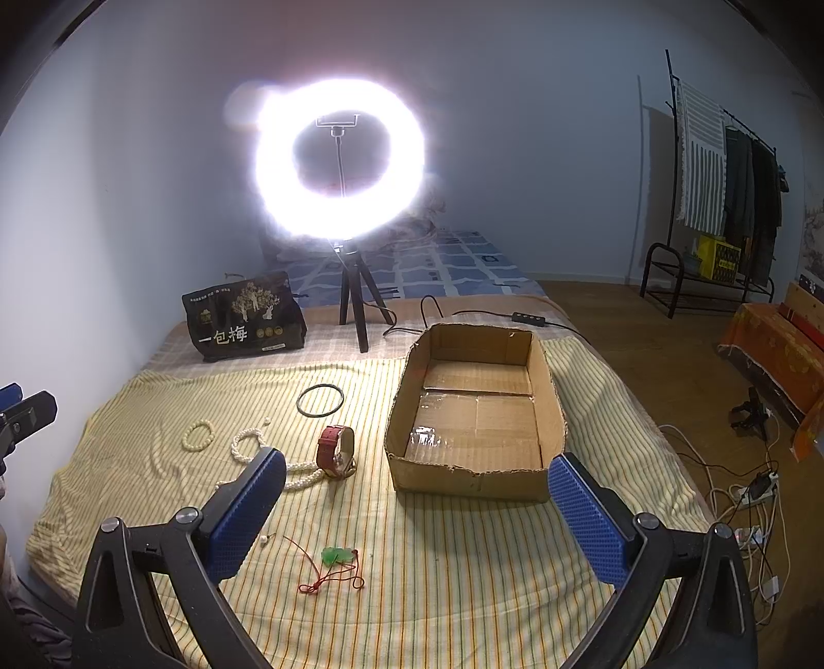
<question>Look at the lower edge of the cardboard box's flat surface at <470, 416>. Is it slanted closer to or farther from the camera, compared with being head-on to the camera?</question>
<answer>Closer to the camera.</answer>
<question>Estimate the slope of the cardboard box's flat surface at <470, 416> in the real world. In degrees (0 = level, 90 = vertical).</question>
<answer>1°.</answer>
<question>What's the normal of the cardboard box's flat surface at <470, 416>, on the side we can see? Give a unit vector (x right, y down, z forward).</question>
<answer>x=-0.06, y=-0.88, z=-0.48</answer>
